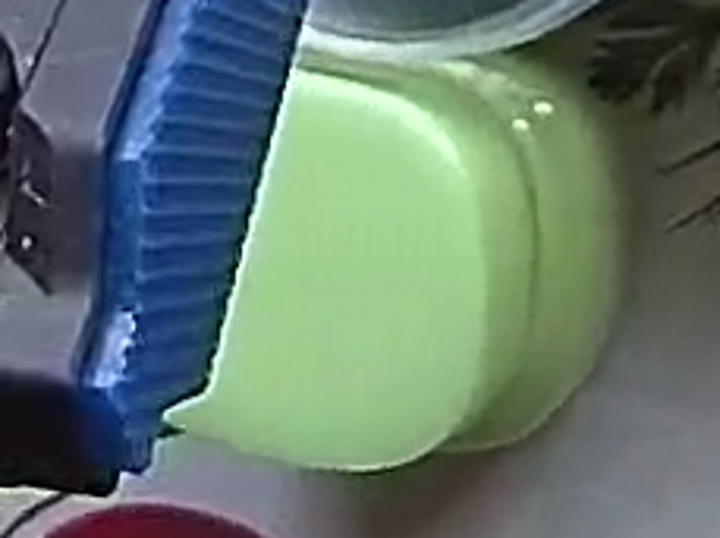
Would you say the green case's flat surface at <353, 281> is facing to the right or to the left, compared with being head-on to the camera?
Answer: Left
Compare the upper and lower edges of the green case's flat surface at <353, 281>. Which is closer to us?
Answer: Upper
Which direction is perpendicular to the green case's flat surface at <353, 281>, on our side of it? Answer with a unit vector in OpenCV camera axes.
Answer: x=-0.35, y=0.17, z=-0.92
